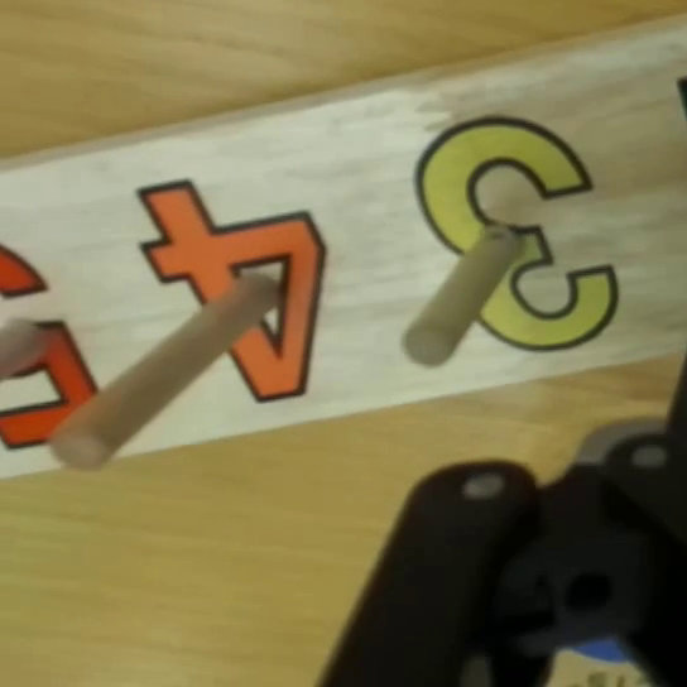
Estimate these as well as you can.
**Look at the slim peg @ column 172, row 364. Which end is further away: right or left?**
right

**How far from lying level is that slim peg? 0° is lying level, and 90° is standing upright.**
89°

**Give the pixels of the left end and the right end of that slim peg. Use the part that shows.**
column 63, row 463 and column 269, row 276

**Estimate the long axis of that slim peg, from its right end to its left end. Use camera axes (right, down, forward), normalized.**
x=-0.38, y=0.52, z=-0.76

